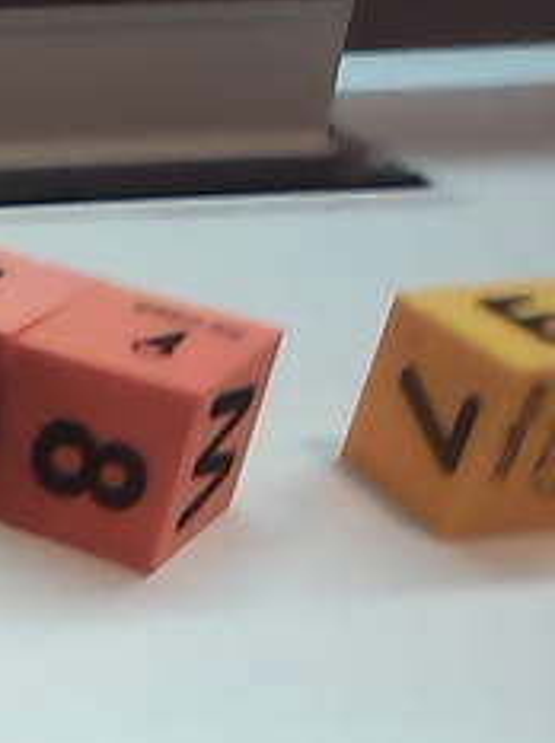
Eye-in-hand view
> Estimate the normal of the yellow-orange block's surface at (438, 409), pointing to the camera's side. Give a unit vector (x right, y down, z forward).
[-0.83, 0.04, -0.55]
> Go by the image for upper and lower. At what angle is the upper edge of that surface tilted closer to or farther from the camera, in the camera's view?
Closer to the camera by 4°
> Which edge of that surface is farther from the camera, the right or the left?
The left edge
